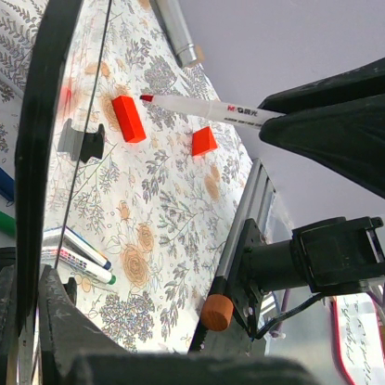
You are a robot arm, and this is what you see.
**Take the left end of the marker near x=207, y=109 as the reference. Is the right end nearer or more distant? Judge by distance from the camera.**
more distant

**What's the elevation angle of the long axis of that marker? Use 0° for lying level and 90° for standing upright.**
43 deg

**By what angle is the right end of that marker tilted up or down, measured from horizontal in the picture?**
11 deg down

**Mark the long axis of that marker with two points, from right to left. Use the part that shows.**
x=280, y=123 and x=140, y=97

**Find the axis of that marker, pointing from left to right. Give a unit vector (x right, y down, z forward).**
[0.95, 0.24, 0.18]

